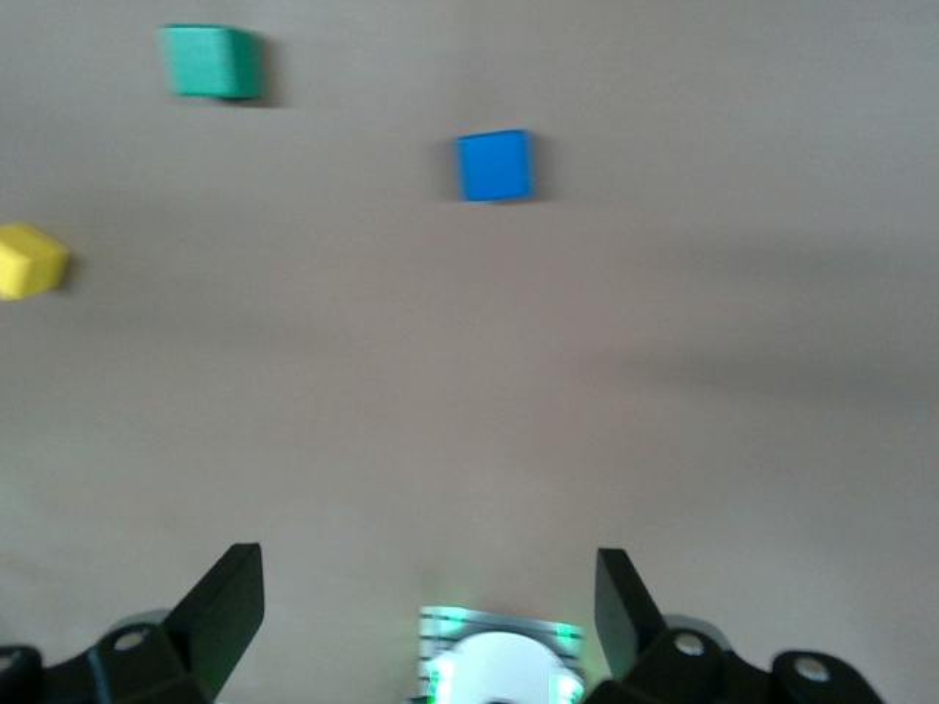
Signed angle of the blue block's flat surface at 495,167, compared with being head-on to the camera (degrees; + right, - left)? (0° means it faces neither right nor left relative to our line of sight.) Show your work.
Normal (right, down, forward): x=-0.10, y=0.39, z=-0.91
Result: -3
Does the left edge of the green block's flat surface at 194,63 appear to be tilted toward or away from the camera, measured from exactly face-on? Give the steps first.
Normal (right, down, forward): x=-0.14, y=0.44, z=-0.89
Result: away
